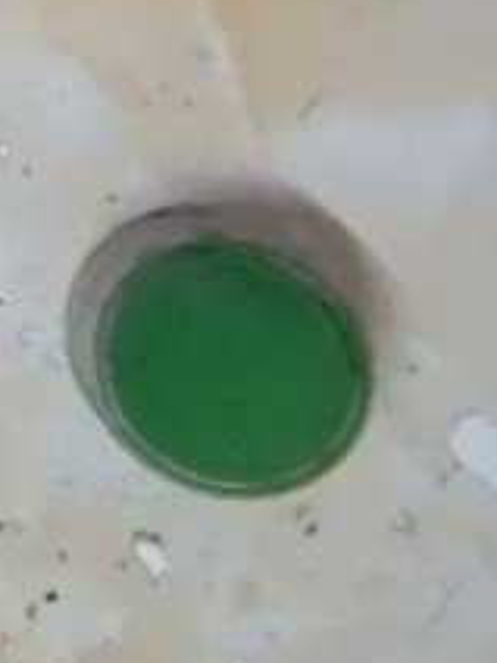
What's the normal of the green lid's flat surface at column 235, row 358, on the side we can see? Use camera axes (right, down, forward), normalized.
x=0.21, y=0.19, z=-0.96
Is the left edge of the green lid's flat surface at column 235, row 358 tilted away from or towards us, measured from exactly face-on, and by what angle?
12 degrees towards.
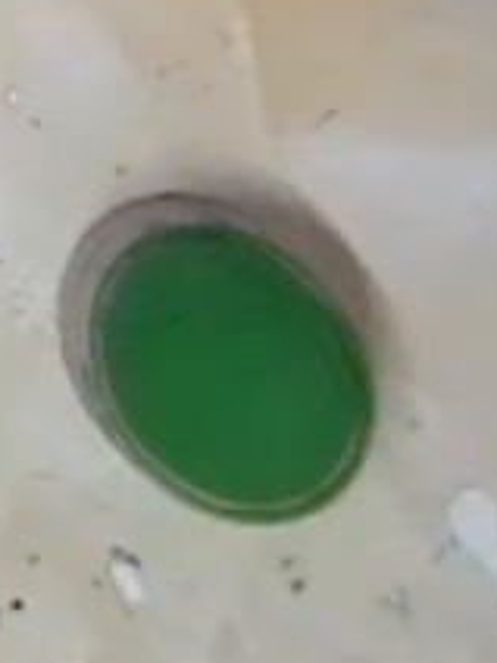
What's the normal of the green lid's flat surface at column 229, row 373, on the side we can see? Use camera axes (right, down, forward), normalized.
x=0.19, y=0.06, z=-0.98
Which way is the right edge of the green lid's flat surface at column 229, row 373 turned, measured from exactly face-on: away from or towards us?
Away.
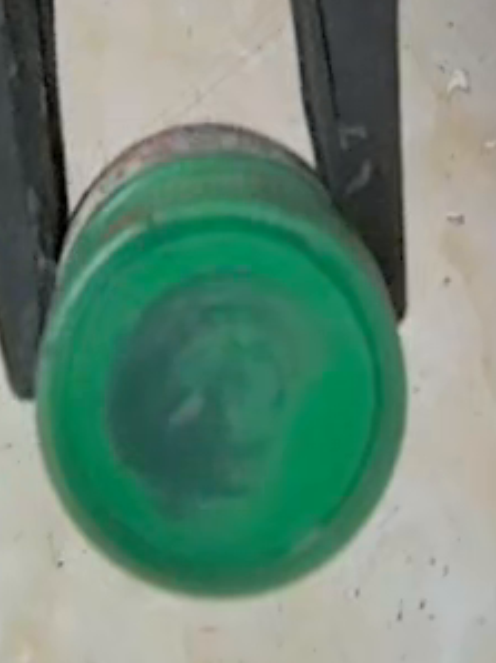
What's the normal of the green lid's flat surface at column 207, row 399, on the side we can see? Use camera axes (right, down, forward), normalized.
x=0.09, y=0.26, z=-0.96
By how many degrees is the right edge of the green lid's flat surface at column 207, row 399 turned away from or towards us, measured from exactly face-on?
4 degrees away.
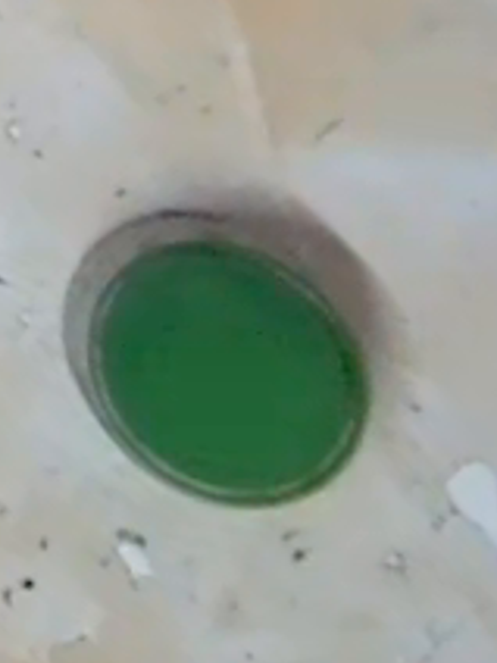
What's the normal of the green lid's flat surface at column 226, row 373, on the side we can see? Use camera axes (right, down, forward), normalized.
x=0.17, y=0.14, z=-0.98
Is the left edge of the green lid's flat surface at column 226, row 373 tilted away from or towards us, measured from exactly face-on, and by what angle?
9 degrees towards.
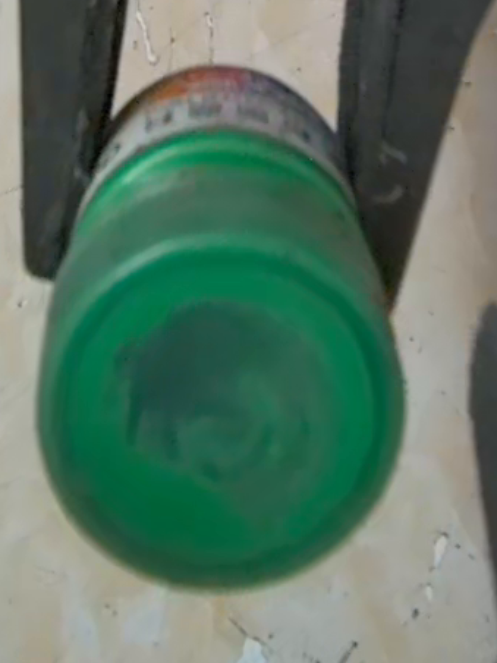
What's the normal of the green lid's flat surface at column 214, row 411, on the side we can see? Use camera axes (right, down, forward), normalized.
x=0.05, y=0.51, z=-0.86
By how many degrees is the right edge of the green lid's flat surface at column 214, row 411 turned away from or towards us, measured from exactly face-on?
1 degree away.
